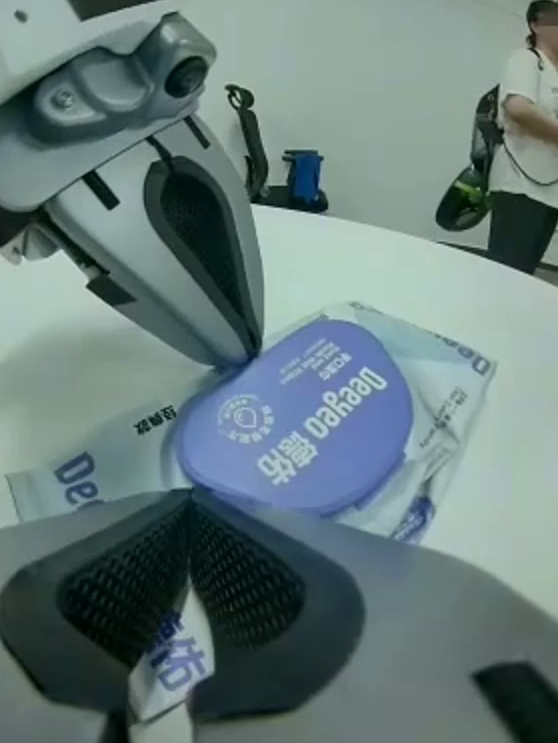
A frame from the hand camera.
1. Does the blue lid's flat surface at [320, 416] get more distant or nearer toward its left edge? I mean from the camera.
nearer
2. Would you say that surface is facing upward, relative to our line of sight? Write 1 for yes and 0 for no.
1
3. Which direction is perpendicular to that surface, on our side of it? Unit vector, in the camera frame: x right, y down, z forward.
x=0.10, y=-0.55, z=-0.83
